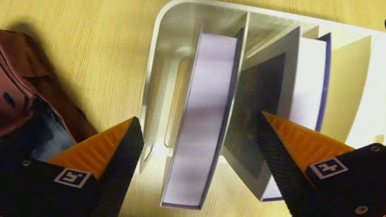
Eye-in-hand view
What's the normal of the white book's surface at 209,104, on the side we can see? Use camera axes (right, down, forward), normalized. [0.04, 0.08, -1.00]
